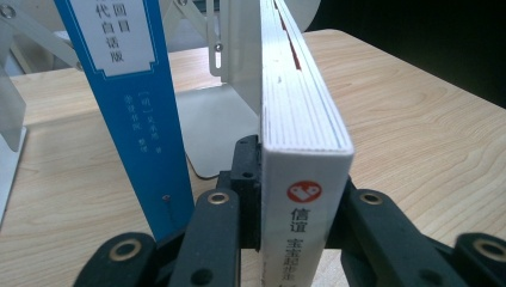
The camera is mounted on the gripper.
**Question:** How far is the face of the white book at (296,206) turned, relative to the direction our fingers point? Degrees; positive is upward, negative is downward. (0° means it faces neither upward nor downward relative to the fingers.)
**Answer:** -17

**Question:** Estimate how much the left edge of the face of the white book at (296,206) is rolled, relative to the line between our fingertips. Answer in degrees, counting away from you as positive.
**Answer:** 1

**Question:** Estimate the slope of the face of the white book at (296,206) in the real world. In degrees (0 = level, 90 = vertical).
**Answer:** 83°.

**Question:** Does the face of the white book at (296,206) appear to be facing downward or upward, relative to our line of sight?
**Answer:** Down.

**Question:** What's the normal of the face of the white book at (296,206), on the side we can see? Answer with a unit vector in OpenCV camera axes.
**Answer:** (-0.02, 0.57, -0.82)

